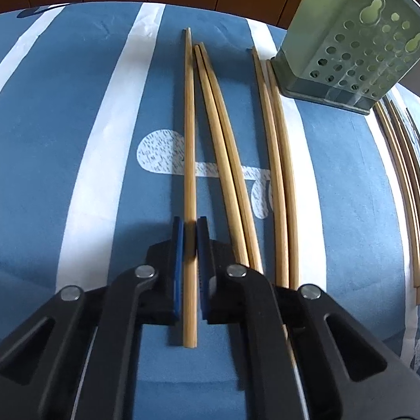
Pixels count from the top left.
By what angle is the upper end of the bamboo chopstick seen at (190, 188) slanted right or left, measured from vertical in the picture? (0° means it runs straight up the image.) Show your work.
Ends: upper (188, 28); lower (191, 347)
Result: 0 degrees
